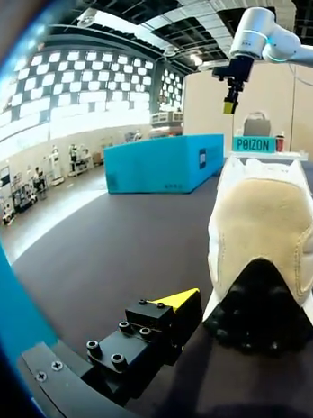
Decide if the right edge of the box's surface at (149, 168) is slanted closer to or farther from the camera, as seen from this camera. closer
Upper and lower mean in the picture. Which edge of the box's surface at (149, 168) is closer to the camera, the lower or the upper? upper
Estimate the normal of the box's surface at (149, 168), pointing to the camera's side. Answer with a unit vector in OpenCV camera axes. x=-0.50, y=0.41, z=-0.76
